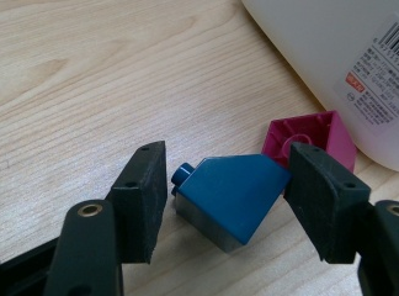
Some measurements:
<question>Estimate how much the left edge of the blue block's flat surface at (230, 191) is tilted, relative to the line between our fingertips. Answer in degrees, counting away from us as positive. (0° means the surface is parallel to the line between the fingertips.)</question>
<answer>-8</answer>
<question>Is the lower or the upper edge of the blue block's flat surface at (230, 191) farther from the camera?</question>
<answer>Upper.</answer>
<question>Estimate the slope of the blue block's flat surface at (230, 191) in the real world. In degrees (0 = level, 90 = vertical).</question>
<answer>7°.</answer>
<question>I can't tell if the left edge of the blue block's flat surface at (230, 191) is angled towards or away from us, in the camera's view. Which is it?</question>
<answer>Towards.</answer>
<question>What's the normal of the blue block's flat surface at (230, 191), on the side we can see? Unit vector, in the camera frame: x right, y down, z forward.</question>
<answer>x=0.13, y=-0.53, z=-0.84</answer>
